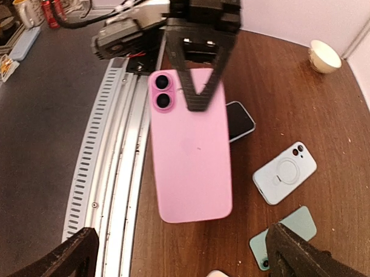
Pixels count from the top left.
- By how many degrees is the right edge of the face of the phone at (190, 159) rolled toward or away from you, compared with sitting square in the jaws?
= 3° away
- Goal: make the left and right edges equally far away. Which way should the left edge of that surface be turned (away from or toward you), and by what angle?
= Turn it 5° away from me
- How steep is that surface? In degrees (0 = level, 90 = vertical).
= 23°
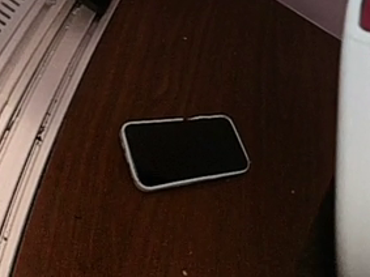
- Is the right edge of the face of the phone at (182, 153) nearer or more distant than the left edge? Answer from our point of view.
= More distant
